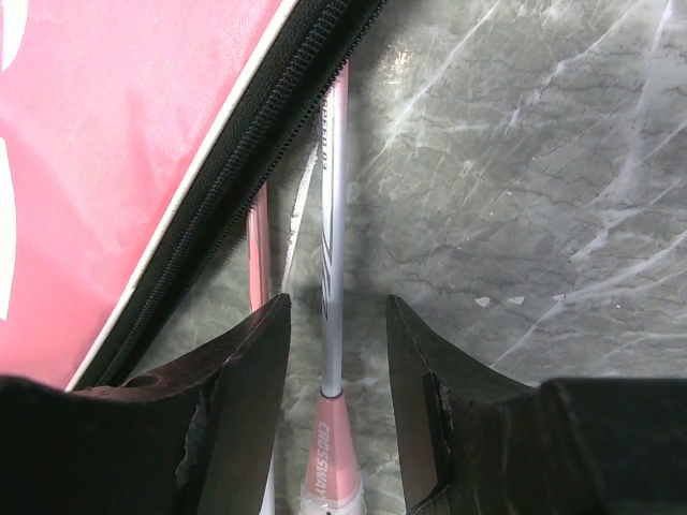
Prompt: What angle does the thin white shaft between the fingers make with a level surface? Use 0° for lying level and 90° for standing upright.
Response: 2 degrees

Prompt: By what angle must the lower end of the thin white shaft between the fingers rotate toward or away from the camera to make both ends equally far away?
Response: turn it 19 degrees toward the camera

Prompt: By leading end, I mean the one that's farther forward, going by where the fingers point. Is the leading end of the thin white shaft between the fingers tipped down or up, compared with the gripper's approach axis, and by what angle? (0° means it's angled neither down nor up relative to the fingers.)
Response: 59 degrees up

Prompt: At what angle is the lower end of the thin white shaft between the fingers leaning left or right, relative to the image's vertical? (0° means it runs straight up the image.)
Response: 1 degree left

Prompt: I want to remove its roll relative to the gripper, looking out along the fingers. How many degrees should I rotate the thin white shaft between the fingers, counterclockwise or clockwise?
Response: turn it 2 degrees counterclockwise

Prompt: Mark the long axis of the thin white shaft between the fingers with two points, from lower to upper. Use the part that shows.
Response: (331,397) and (336,64)

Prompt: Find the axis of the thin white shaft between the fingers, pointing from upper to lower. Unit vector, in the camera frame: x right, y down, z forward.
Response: (-0.02, 0.94, 0.34)

